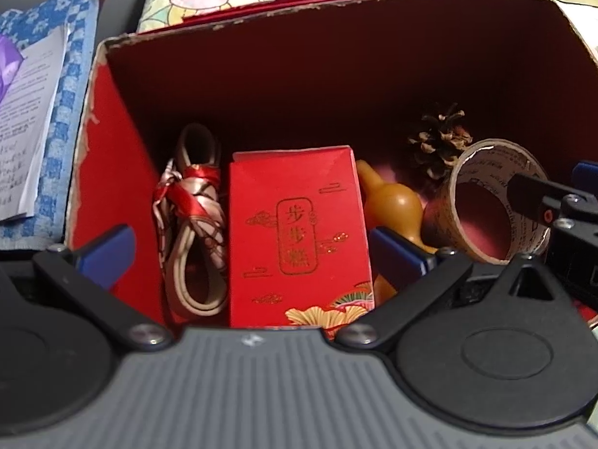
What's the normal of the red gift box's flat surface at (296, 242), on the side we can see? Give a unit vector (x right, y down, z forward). (-0.06, -0.28, -0.96)
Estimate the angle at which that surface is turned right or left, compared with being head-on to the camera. left by 4°
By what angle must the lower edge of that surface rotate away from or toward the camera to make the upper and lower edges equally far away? turn it away from the camera by 14°
